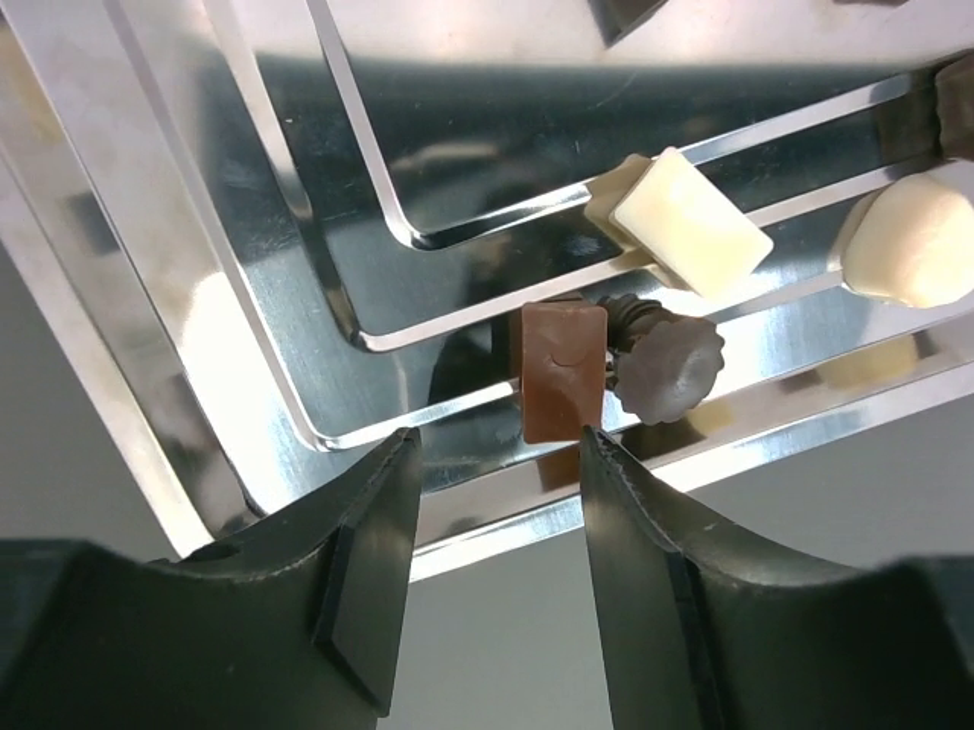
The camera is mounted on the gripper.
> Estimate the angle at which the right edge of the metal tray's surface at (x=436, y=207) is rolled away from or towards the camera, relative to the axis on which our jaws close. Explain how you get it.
Normal (right, down, forward): [0.07, 0.25, -0.97]
Line between the fingertips: [1.00, 0.00, -0.03]
Result: 6 deg away
